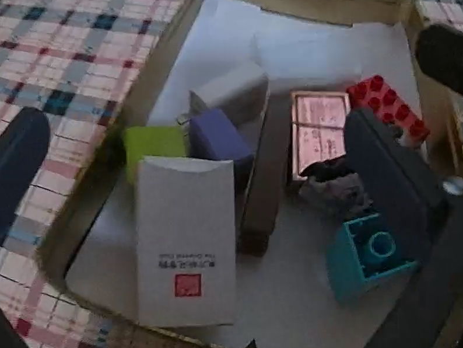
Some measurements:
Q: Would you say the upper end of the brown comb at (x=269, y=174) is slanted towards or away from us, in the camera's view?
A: Away.
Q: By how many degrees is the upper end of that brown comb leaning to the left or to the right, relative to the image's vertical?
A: 11° right.
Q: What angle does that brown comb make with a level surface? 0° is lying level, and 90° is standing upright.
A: 3°.
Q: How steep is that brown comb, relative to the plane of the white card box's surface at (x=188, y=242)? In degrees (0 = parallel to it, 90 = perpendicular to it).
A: 28°.
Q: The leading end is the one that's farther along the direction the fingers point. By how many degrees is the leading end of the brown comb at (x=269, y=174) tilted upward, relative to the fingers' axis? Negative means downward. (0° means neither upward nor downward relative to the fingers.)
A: 15
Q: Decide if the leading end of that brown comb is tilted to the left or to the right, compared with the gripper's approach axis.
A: Right.
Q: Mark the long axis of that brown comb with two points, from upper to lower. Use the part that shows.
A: (x=283, y=91) and (x=250, y=255)
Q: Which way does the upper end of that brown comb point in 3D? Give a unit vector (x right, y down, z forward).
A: x=0.22, y=-0.81, z=0.55
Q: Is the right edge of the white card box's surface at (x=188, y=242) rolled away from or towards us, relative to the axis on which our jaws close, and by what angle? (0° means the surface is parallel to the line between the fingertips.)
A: 6° away.
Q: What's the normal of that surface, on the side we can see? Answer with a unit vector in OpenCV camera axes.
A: x=0.22, y=-0.03, z=-0.98
